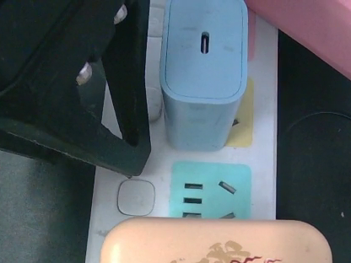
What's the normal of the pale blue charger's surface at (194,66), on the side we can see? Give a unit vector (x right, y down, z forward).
[-0.02, -0.37, -0.93]

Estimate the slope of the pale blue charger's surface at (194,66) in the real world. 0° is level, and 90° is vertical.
0°.

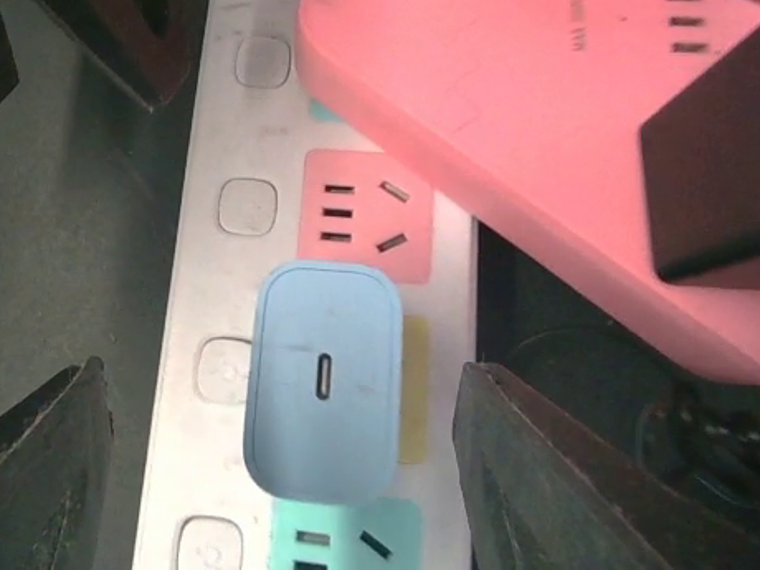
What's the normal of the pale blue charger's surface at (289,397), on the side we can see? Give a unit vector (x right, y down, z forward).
[0.07, -0.12, -0.99]

